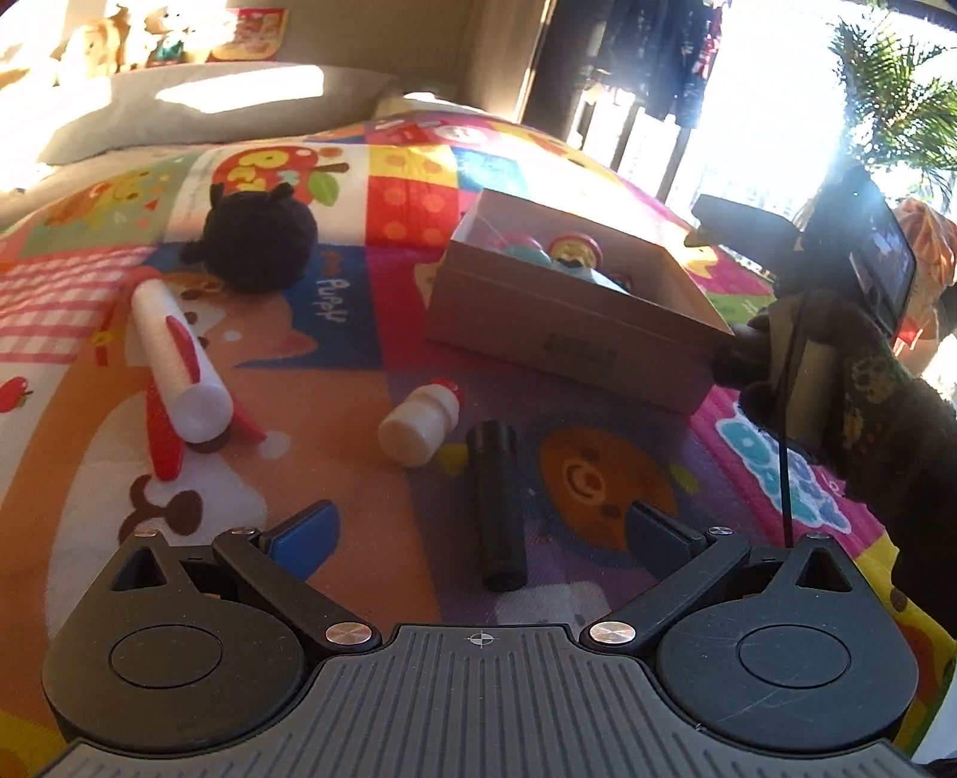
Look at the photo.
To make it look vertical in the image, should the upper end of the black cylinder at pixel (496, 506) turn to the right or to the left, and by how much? turn it to the right by 7 deg
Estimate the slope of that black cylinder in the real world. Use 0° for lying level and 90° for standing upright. 3 deg
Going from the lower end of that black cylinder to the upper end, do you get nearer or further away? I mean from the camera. further away
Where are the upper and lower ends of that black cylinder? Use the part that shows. (486, 421) and (506, 591)
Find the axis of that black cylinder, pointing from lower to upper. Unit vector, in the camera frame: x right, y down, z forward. x=-0.07, y=-0.66, z=0.74
